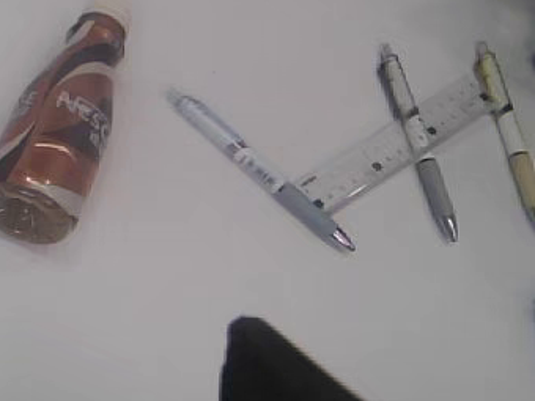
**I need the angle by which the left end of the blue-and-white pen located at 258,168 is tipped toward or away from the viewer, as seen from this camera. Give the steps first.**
Ends: left 171,89; right 351,252
Axis, right to left (right, down, forward): [-0.72, -0.69, 0.01]
Result: 2 degrees away

